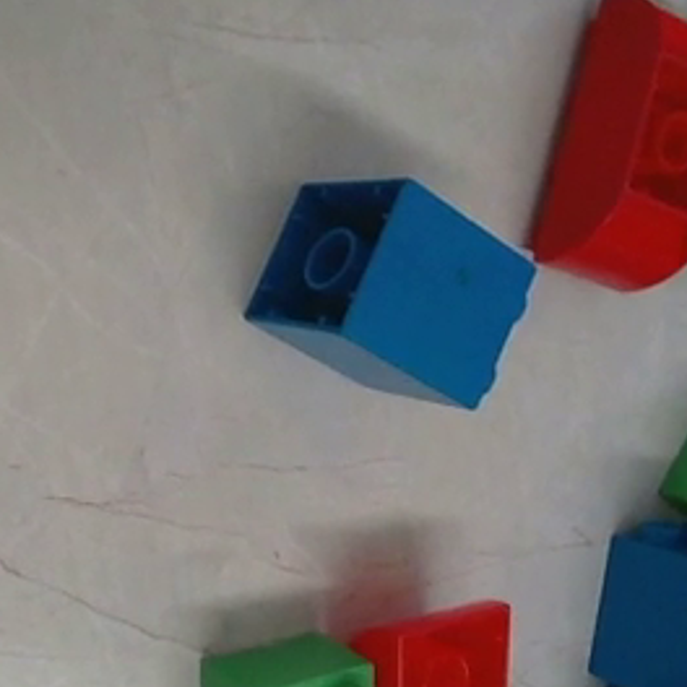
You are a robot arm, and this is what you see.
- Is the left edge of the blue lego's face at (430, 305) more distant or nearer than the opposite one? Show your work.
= Normal (right, down, forward): x=0.61, y=0.14, z=-0.78
Result: nearer
